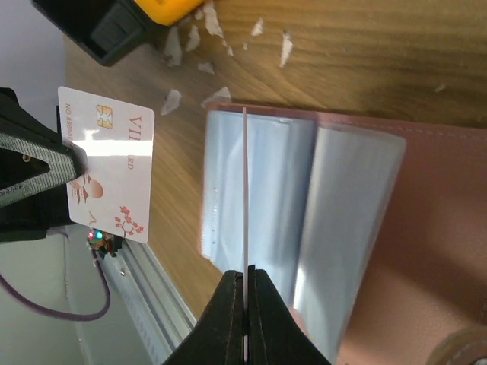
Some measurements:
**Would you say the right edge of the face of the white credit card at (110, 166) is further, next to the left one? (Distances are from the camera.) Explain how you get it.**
Normal (right, down, forward): [-0.24, 0.39, -0.89]
Result: no

